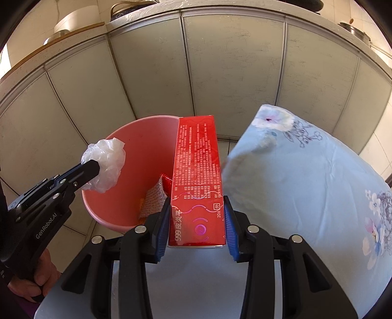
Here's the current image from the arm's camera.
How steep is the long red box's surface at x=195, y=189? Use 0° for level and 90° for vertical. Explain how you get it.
Normal (right, down, forward): [-0.11, -0.59, -0.80]
Up: [-0.07, -0.60, -0.80]
Result: 2 deg
